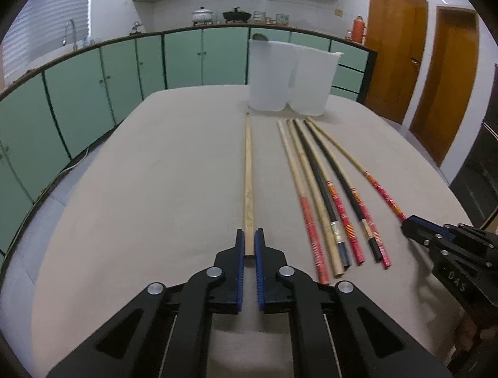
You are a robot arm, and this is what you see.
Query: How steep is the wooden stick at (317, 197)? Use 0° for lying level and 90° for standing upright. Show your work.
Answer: Ends: lower (339, 276); upper (287, 120)
Axis, upper to lower (right, down, forward): (0.01, 0.71, -0.71)
Up: (0.06, -0.70, -0.71)
Result: 0°.
